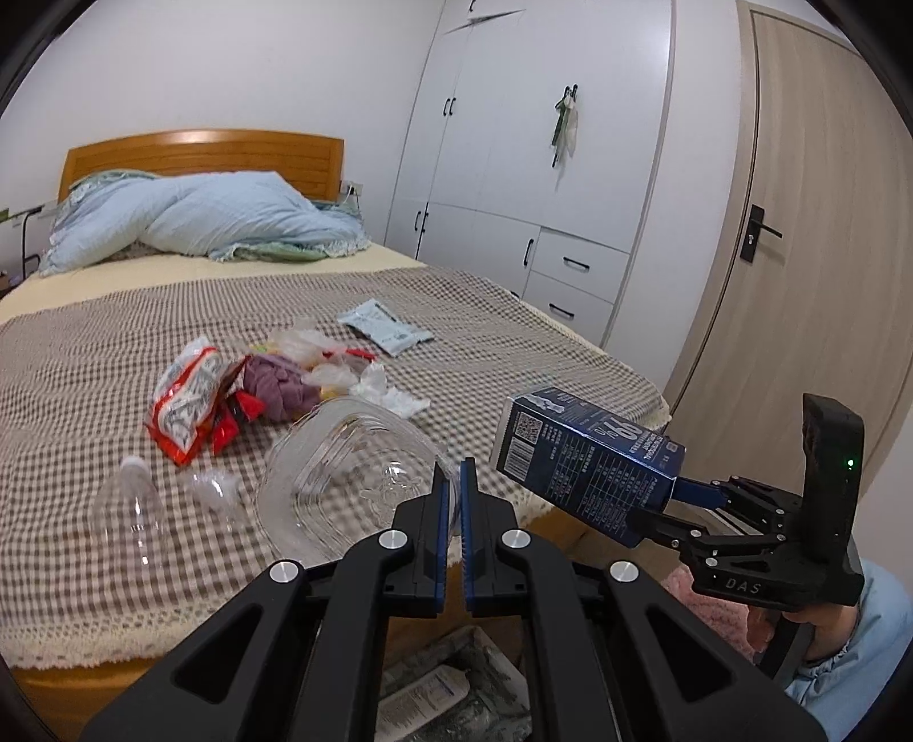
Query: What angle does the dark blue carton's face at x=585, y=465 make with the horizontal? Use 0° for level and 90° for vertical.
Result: 87 deg
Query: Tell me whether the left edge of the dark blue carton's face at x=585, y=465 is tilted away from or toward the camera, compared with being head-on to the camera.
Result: away from the camera
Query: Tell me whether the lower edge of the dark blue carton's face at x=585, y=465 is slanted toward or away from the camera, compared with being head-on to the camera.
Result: away from the camera
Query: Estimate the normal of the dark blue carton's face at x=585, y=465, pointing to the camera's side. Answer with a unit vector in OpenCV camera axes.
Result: [-0.66, 0.13, -0.74]
